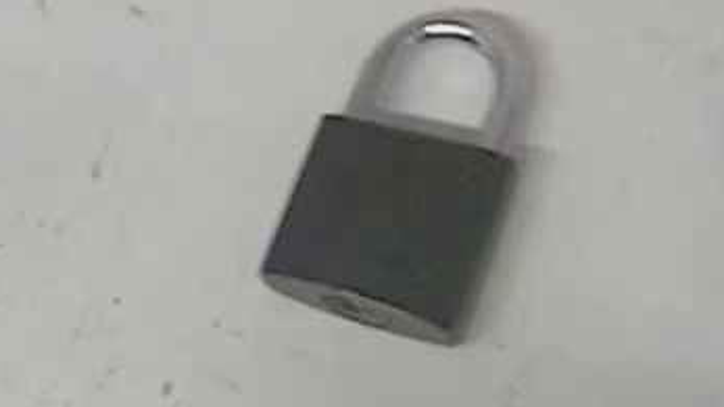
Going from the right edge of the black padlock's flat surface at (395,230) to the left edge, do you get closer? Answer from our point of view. No
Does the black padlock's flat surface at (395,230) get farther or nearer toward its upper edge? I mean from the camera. Farther
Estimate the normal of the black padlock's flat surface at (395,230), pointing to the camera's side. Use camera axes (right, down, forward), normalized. x=-0.23, y=-0.47, z=-0.85
